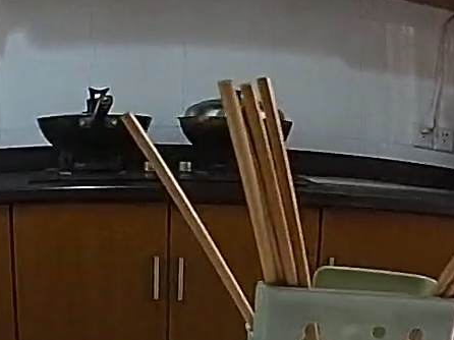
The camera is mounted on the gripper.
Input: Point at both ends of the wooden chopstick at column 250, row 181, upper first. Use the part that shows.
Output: column 224, row 80 and column 273, row 284
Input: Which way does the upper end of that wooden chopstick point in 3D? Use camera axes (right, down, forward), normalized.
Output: x=-0.22, y=-0.90, z=-0.39
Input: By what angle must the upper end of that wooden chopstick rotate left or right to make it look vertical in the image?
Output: turn it right by 14°
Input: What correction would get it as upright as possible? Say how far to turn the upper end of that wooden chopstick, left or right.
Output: turn it right by 15°
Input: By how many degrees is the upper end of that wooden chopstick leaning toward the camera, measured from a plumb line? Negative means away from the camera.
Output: 22
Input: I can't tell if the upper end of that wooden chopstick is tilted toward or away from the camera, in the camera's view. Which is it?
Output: toward the camera
